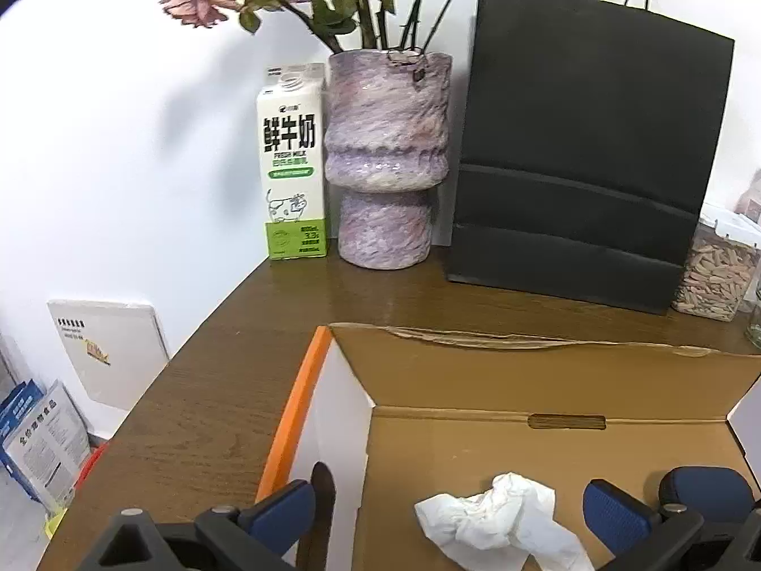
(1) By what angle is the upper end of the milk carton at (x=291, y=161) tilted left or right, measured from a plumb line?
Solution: 1 degree left
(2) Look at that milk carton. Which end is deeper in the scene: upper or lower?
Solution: lower
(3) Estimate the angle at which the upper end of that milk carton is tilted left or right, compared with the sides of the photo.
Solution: 3 degrees left
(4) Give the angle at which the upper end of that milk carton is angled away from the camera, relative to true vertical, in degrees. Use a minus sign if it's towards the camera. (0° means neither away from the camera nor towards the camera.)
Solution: 1
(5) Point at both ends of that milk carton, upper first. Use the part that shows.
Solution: (x=288, y=65) and (x=300, y=259)
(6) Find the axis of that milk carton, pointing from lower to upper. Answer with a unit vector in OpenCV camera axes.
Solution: [-0.04, -0.90, -0.44]
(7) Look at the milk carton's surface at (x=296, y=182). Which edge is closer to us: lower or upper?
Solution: upper
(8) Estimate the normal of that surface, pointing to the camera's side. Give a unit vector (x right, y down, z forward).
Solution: [0.01, 0.45, -0.89]
